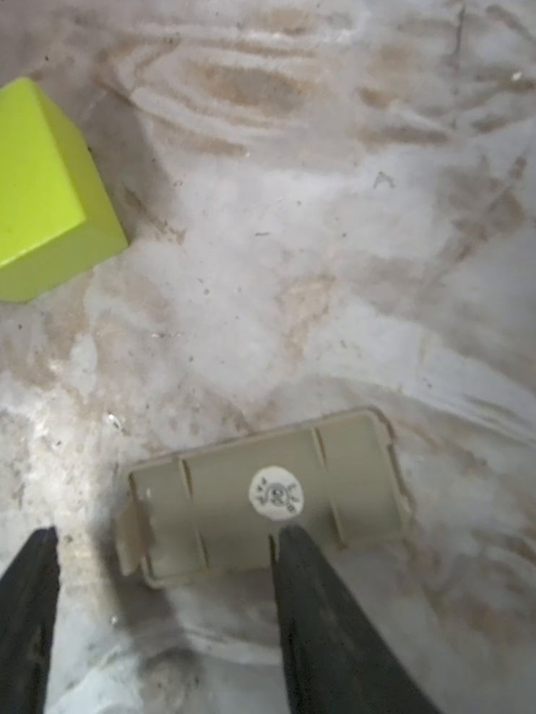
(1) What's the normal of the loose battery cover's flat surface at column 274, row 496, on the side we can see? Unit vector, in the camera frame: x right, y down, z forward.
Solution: x=0.01, y=0.05, z=-1.00
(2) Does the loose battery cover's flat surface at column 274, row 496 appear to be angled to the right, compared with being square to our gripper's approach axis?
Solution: No.
